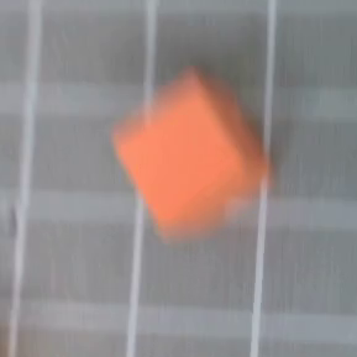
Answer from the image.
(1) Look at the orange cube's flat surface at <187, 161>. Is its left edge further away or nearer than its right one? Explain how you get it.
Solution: Normal (right, down, forward): x=-0.38, y=-0.07, z=-0.92
Result: Further away
